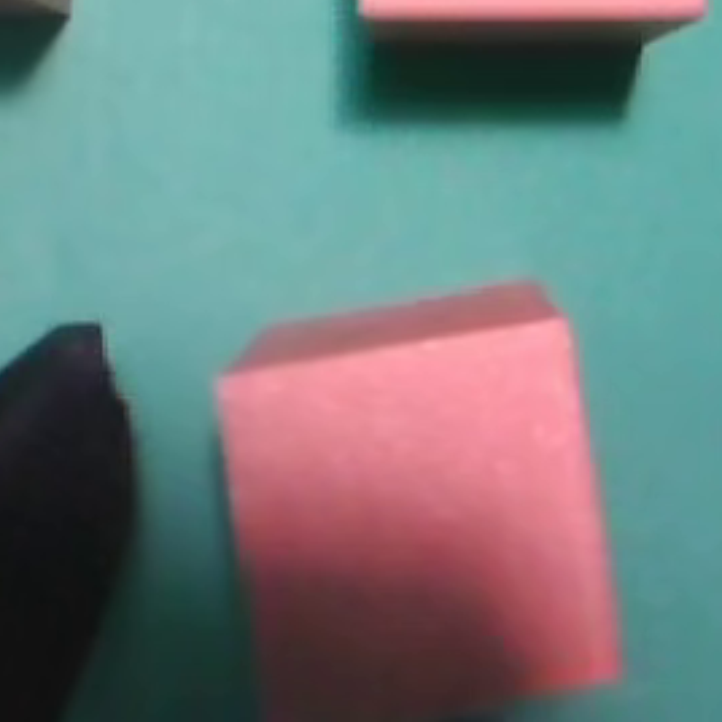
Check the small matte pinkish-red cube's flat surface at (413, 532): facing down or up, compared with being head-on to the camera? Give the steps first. Normal (right, down, forward): [-0.06, 0.08, -0.99]
Result: Down
